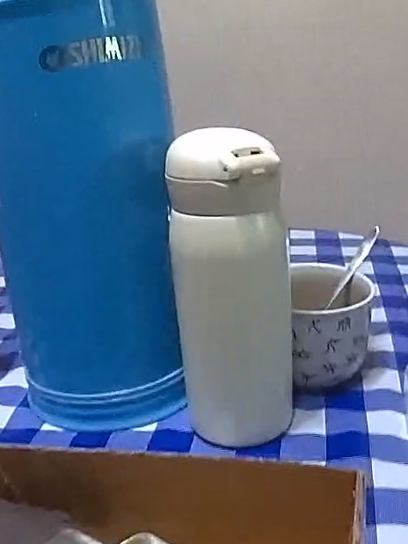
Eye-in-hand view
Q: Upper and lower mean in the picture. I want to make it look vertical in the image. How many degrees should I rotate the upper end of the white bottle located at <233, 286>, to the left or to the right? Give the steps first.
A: Ends: upper <220, 127>; lower <242, 446>
Result: turn it to the right by 4°
